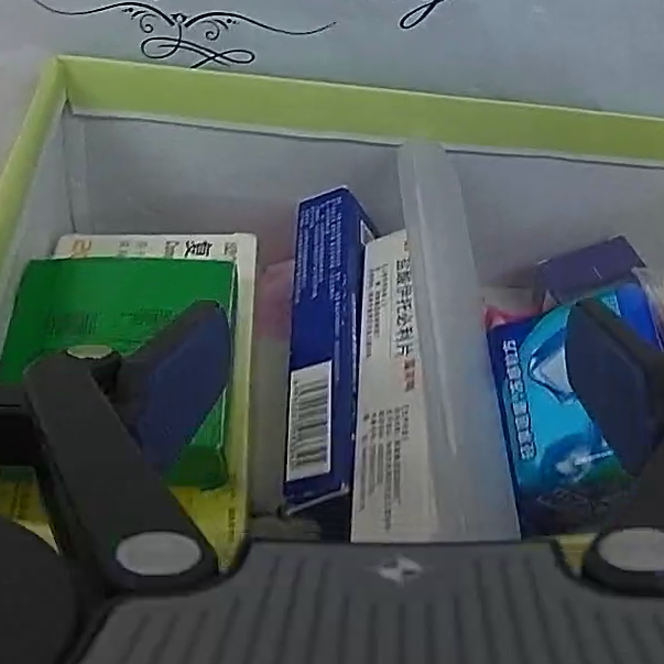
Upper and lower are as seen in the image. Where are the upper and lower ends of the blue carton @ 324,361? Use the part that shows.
334,187 and 317,535

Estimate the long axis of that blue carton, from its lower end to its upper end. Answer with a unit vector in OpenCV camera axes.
[0.04, -0.77, 0.64]

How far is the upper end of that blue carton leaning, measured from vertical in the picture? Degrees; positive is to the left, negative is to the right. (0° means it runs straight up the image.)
-3

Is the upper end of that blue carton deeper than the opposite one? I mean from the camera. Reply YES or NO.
YES

